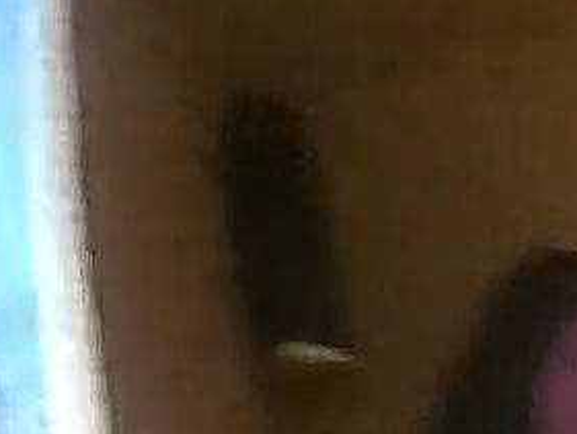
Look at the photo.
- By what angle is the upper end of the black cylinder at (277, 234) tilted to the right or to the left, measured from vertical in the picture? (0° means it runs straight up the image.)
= To the left by 10°
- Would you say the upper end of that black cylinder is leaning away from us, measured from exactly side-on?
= Yes
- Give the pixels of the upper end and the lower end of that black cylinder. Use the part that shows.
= (256, 92) and (304, 376)
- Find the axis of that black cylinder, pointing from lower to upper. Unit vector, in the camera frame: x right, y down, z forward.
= [-0.14, -0.76, 0.64]
